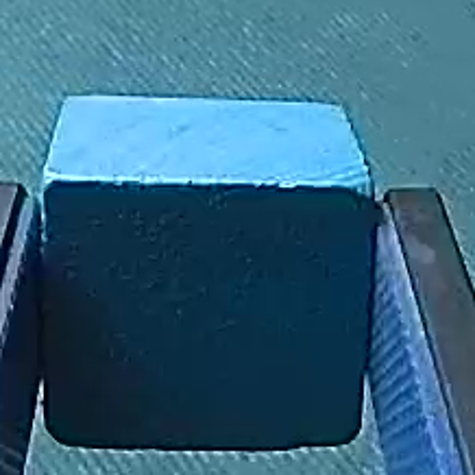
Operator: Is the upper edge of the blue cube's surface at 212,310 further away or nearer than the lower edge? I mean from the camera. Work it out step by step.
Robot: Normal (right, down, forward): [0.05, 0.50, -0.86]
Result: nearer
